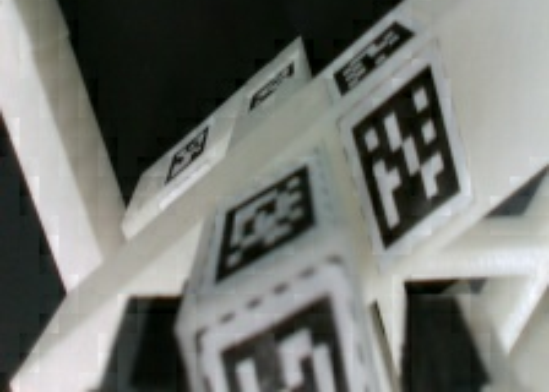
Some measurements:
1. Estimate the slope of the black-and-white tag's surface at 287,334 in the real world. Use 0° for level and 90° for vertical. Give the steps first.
Normal (right, down, forward): x=-0.02, y=0.33, z=-0.94
Up: x=-0.04, y=0.34, z=-0.94
Result: 1°.
